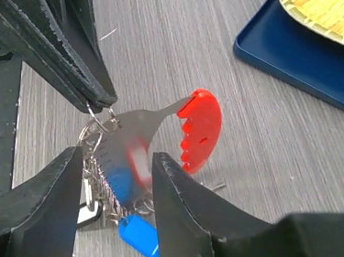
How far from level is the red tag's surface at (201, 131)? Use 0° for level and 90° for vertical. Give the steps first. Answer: Normal (right, down, forward): [0.45, 0.72, -0.52]
Up: [0.01, -0.46, -0.89]
Result: 82 degrees
